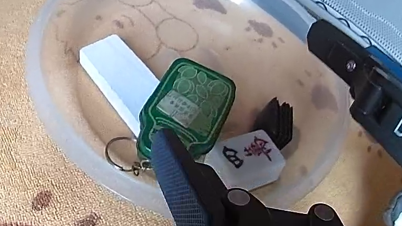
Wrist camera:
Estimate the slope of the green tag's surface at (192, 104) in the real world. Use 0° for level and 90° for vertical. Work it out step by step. Normal (right, down, forward): x=0.29, y=-0.49, z=-0.82
Up: x=0.28, y=-0.56, z=-0.78
Result: 4°
